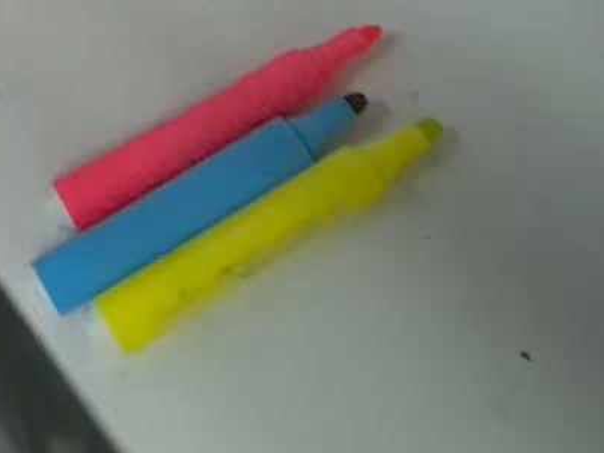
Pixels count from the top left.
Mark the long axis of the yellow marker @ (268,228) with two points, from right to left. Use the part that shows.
(437,122) and (109,328)
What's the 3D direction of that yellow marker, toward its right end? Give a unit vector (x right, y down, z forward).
(0.80, -0.56, 0.20)
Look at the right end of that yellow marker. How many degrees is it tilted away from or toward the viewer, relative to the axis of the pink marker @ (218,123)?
0°
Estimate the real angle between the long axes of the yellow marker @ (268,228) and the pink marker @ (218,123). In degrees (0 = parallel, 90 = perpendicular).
2°
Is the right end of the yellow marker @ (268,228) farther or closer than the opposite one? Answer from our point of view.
farther
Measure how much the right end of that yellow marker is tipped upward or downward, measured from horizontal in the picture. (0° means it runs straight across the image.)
upward by 32°
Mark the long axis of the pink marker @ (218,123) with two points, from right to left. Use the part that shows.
(381,31) and (65,208)
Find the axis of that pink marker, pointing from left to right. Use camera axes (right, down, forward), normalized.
(0.83, -0.52, 0.21)
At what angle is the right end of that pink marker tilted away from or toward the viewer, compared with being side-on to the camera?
away from the viewer by 12°
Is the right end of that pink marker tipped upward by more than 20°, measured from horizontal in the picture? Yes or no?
yes
